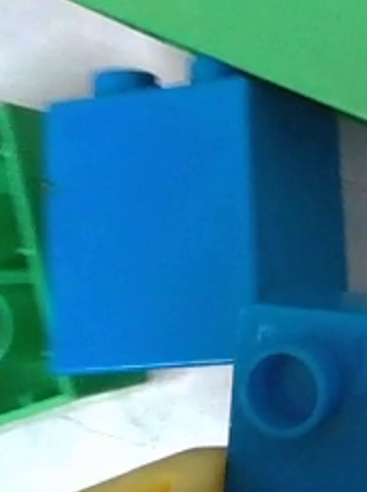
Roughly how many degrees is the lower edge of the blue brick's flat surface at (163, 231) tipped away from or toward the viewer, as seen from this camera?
toward by 3 degrees
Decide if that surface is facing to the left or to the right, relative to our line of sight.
left
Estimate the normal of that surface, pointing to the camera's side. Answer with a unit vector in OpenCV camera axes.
[-0.54, -0.03, -0.84]
